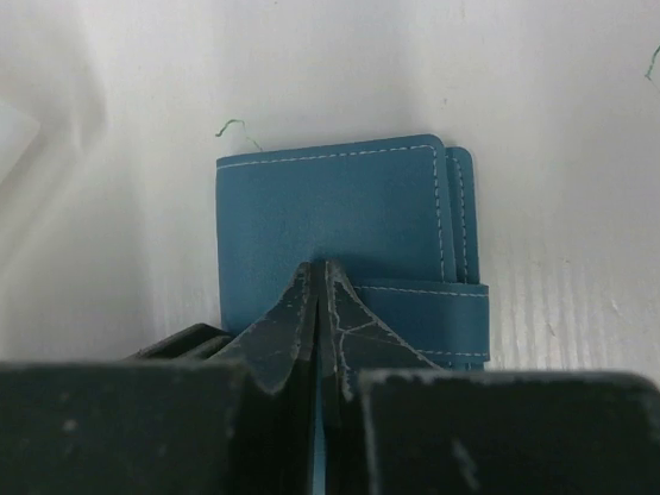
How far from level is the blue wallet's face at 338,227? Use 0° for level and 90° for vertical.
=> 5°
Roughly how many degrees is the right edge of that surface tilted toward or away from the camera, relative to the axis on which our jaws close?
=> Toward by 16°
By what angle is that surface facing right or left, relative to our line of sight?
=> Left by 14°
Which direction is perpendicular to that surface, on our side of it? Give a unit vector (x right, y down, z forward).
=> (-0.26, 0.01, -0.96)
